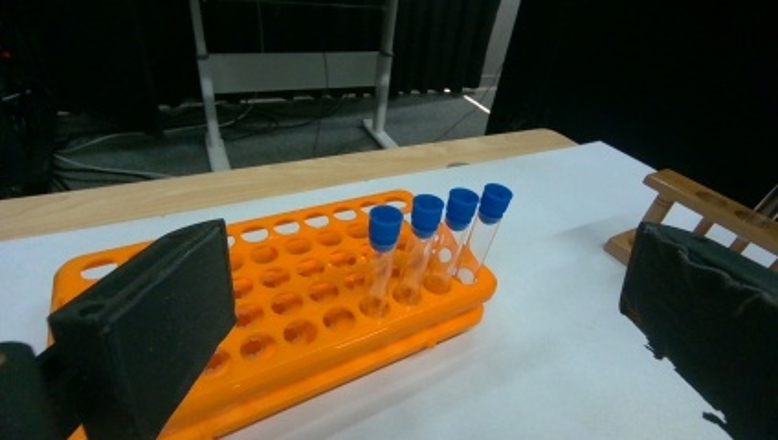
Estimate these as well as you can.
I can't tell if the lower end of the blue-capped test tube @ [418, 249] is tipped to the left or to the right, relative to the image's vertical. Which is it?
To the left.

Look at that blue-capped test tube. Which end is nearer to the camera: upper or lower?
The upper end.

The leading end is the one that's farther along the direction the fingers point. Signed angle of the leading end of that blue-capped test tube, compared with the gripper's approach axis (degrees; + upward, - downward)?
-67

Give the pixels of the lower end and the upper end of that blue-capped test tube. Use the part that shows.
[405, 304] and [431, 195]

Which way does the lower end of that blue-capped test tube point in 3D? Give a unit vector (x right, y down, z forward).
[-0.12, 0.75, 0.65]

